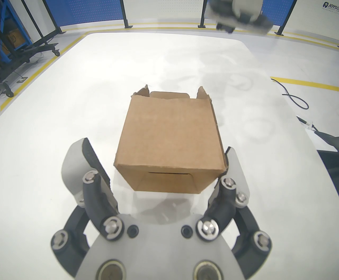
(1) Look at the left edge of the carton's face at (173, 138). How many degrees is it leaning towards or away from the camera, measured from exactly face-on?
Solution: 5° towards the camera
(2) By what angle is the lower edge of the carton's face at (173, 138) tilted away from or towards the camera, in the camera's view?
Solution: 36° towards the camera
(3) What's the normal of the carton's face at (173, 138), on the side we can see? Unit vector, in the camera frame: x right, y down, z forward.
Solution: [0.04, -0.58, -0.81]
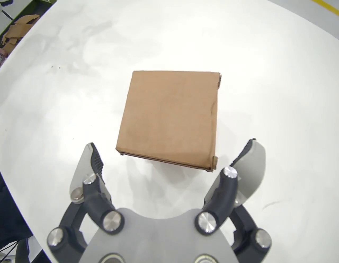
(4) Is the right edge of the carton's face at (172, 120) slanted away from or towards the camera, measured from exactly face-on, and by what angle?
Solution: 6° towards the camera
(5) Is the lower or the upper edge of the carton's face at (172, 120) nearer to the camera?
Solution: the lower edge
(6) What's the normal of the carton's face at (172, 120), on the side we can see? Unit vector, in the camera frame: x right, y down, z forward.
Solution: [-0.13, -0.21, -0.97]
